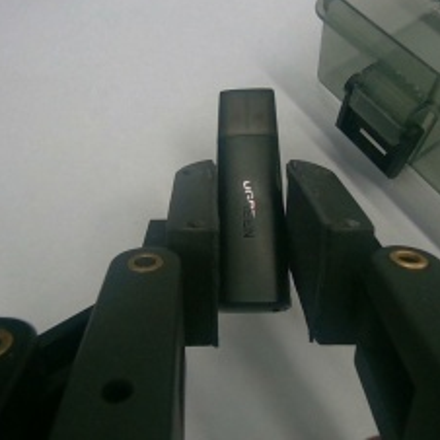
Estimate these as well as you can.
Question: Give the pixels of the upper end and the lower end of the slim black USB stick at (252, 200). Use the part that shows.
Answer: (247, 89) and (258, 310)

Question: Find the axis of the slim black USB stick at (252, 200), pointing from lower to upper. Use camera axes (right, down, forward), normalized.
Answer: (-0.01, -0.89, 0.47)

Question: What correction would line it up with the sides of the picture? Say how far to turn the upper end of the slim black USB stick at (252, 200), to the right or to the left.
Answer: turn it 3° to the right

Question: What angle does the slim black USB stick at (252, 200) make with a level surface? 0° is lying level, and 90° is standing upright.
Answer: 4°

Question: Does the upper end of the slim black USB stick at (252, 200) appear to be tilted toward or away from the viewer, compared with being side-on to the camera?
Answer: away from the viewer

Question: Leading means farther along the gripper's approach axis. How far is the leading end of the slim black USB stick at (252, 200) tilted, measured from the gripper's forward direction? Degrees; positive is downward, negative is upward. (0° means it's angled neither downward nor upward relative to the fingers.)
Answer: -42

